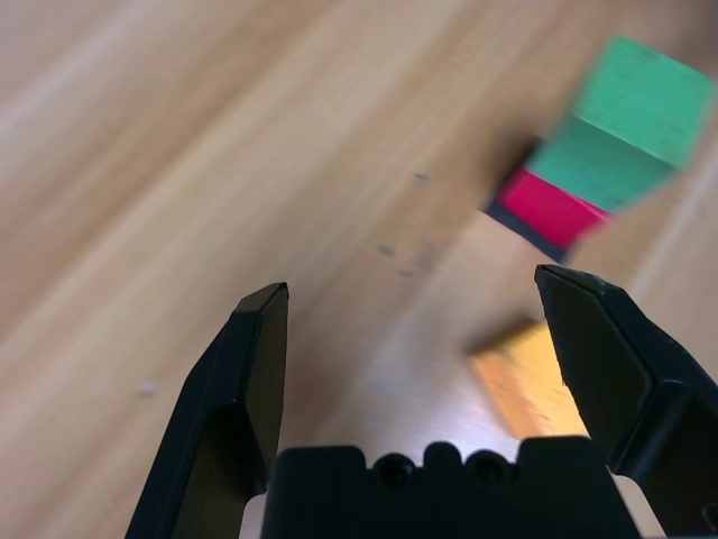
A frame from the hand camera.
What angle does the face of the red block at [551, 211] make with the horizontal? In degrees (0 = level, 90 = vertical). 89°
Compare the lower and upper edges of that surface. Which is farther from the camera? the lower edge
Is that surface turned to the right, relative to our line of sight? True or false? false
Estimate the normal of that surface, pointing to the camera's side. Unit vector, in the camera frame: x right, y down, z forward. [-0.59, 0.77, -0.25]
